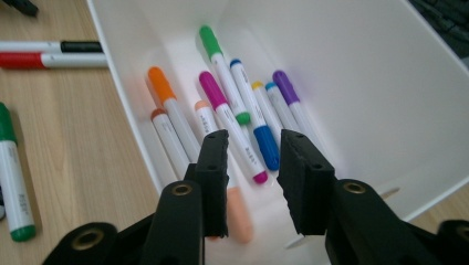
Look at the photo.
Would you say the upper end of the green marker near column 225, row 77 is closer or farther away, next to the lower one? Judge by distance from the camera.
Farther away
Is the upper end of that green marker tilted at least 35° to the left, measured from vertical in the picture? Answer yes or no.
No
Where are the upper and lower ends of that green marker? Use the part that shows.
column 203, row 26 and column 245, row 124
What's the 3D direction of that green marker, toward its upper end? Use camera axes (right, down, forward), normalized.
[-0.36, -0.89, 0.29]
